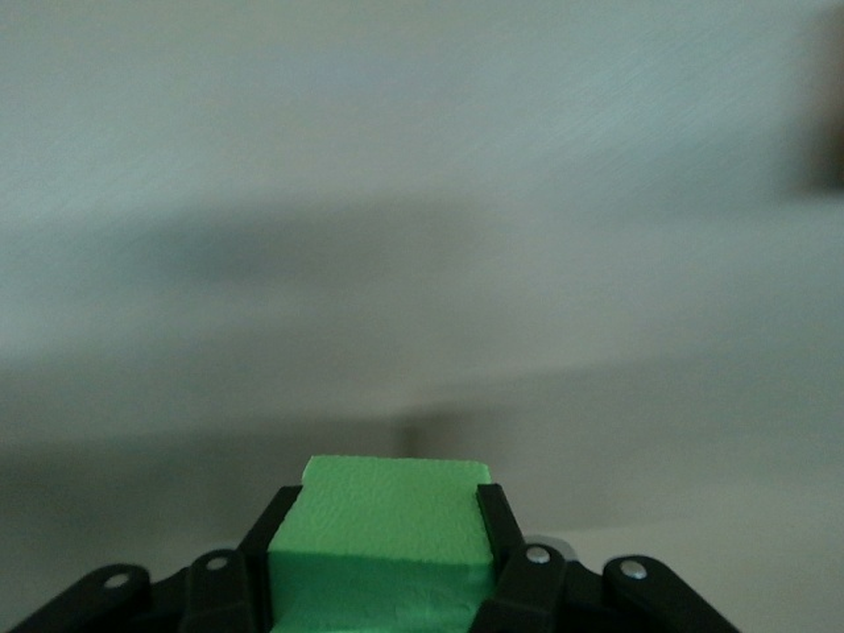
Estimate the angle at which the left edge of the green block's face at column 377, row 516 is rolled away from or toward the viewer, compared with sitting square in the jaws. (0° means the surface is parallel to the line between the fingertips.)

toward by 2°

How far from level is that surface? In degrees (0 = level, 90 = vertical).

88°

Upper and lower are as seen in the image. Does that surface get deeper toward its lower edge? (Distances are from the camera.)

no

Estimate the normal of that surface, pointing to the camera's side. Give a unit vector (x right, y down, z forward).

(0.03, -0.97, -0.22)

